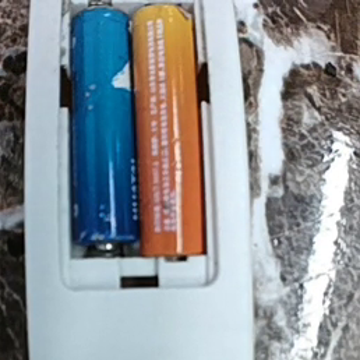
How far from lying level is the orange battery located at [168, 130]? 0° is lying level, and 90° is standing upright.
3 degrees

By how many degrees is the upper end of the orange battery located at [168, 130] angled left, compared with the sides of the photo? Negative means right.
2

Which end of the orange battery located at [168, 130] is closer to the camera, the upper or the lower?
the lower end

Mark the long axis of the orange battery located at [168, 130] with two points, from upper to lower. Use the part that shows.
[162, 5] and [172, 255]

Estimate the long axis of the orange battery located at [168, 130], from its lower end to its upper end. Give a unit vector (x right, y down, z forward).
[-0.03, -0.98, 0.20]

